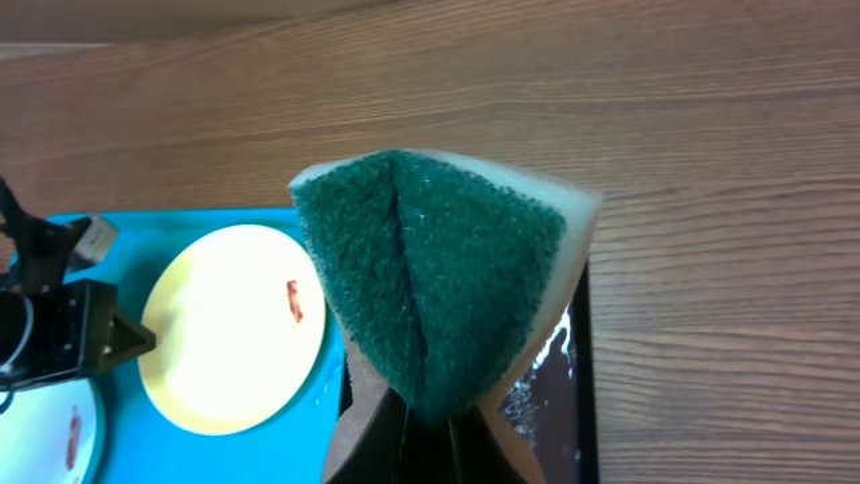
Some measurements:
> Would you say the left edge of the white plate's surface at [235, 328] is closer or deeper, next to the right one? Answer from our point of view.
Deeper.
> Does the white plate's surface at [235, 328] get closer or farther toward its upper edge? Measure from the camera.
Farther.
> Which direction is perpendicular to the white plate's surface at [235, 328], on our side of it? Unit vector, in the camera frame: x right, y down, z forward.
[-0.19, -0.30, -0.93]
